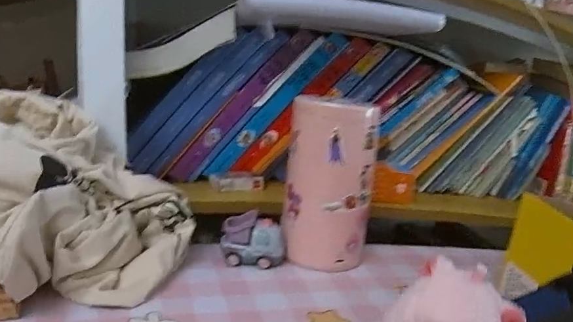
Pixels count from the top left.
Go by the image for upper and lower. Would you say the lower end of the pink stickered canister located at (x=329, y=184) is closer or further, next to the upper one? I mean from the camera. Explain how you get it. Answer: Ends: lower (x=320, y=270); upper (x=337, y=98)
Axis, upper to lower (right, down, forward): [-0.07, 0.98, 0.20]
Result: further
